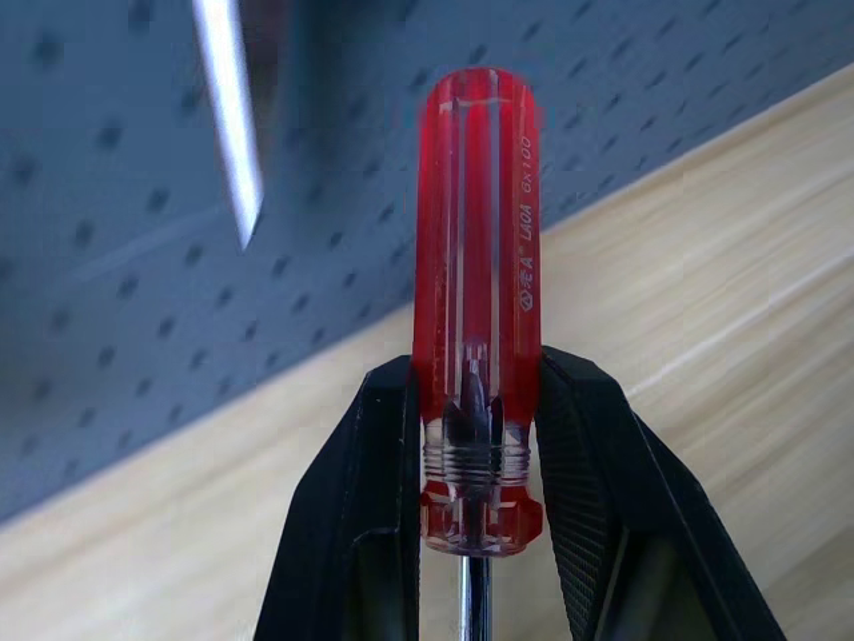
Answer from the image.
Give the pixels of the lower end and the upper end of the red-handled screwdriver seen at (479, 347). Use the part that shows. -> (476, 639) and (480, 69)
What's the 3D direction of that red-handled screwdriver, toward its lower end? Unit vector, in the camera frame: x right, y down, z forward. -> (-0.02, 0.99, -0.10)
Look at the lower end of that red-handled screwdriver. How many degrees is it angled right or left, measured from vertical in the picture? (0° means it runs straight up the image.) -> 0 degrees.
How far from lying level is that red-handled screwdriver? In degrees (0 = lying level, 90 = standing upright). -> 27 degrees.
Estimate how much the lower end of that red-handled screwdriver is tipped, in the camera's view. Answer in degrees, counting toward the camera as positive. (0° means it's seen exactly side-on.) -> 4
